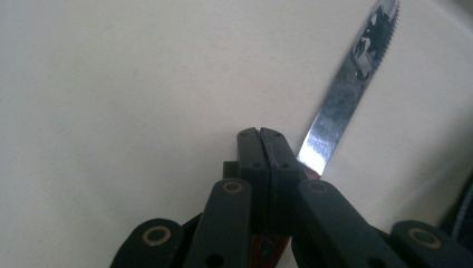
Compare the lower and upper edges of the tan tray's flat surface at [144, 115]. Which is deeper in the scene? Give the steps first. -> Normal (right, down, forward): (-0.08, -0.16, -0.98)
Result: upper
